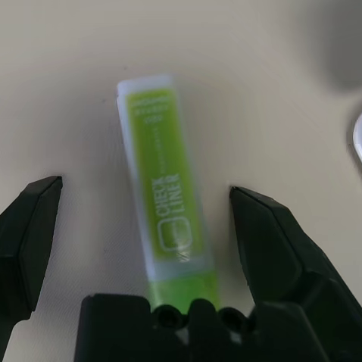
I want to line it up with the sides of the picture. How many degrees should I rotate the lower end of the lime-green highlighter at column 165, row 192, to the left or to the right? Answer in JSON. {"turn": "left", "degrees": 10}
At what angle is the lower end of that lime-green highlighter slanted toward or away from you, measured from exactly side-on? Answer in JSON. {"direction": "toward", "degrees": 2}
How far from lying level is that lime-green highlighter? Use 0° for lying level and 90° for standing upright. 1°
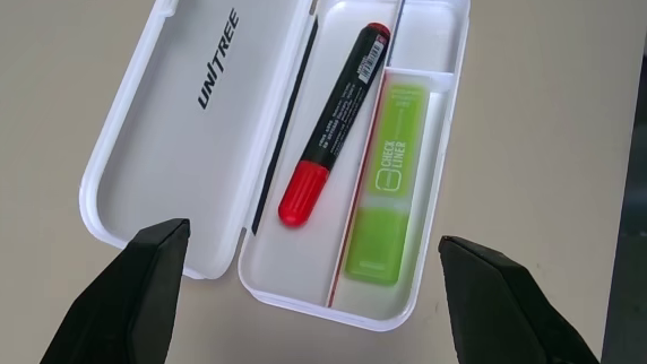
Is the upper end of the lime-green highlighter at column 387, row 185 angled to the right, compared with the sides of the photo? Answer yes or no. yes
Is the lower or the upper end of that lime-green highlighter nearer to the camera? lower
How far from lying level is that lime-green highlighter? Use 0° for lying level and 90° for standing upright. 2°
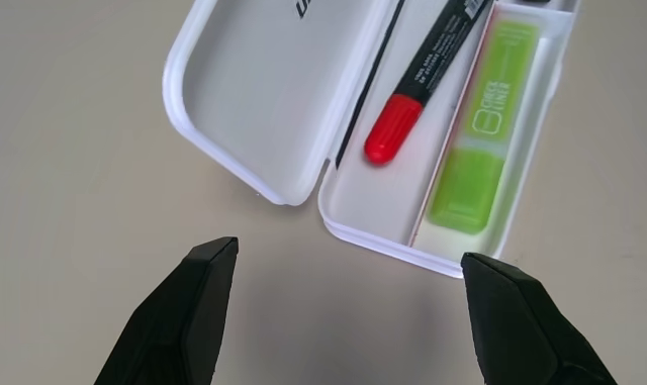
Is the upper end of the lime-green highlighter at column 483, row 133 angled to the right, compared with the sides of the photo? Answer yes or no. yes
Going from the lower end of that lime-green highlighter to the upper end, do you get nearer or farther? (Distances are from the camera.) farther
